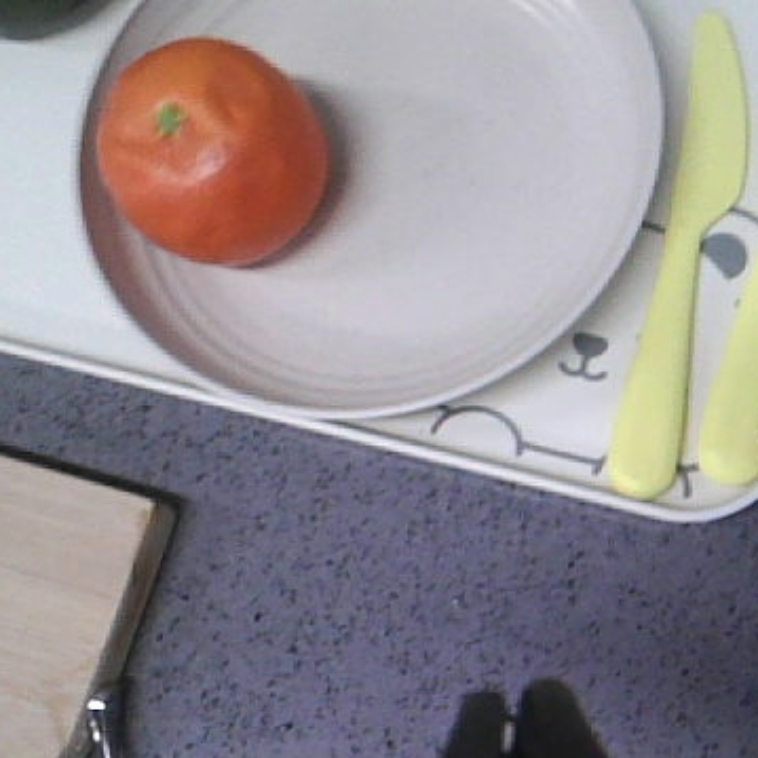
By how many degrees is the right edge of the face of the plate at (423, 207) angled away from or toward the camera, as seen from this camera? 13 deg toward the camera
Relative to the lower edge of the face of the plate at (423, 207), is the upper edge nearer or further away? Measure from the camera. further away
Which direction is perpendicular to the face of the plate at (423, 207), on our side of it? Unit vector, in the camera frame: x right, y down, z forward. [-0.24, -0.33, -0.91]
